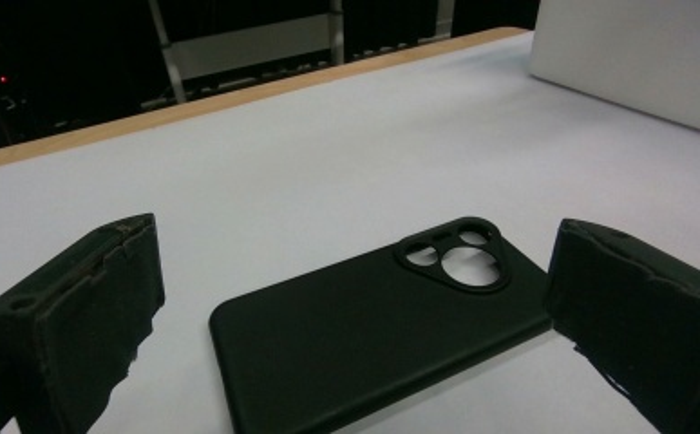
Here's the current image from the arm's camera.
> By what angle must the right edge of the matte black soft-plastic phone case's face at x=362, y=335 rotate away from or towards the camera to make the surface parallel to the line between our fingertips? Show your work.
Normal (right, down, forward): (-0.01, -0.77, -0.64)
Line between the fingertips: (1.00, 0.00, 0.08)
Result: turn it away from the camera by 4°
